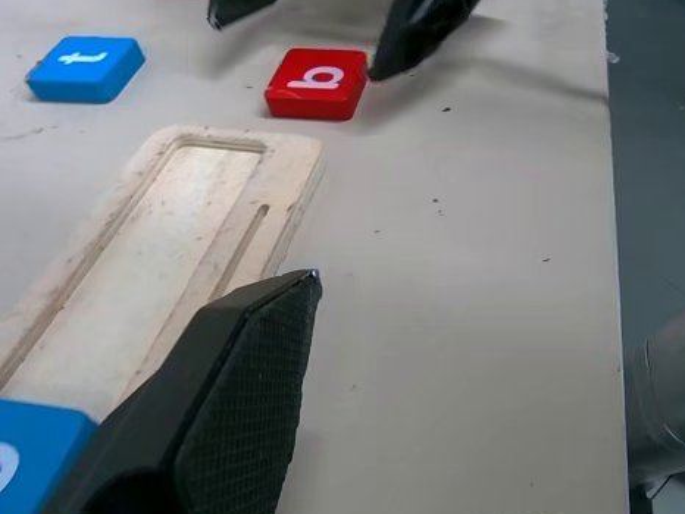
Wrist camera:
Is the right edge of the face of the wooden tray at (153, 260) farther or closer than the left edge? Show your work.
Normal (right, down, forward): x=-0.23, y=-0.64, z=-0.73
Result: Closer.
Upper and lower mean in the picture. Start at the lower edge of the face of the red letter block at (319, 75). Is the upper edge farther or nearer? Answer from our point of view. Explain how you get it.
Normal (right, down, forward): x=-0.16, y=-0.63, z=-0.76
Result: Farther.
